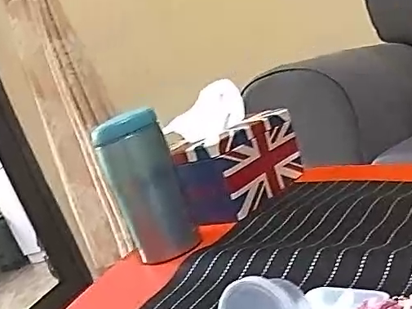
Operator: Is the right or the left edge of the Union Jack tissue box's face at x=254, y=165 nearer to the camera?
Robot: Left
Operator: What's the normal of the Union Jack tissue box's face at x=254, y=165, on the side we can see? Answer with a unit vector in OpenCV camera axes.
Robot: [0.77, -0.14, -0.62]
